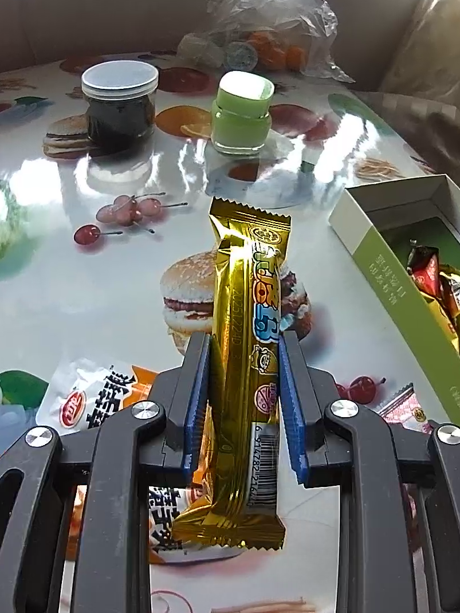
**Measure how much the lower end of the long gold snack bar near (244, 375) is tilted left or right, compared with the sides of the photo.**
2° left.

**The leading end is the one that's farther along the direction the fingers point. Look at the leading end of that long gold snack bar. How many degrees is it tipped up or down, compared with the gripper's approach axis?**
42° up.

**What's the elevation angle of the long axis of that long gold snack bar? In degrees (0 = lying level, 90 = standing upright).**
6°.

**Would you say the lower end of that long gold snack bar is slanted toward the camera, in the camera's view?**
Yes.

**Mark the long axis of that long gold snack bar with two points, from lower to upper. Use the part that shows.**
(238, 548) and (249, 200)

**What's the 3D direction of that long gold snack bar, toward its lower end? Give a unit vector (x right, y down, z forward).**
(-0.05, 0.91, -0.41)

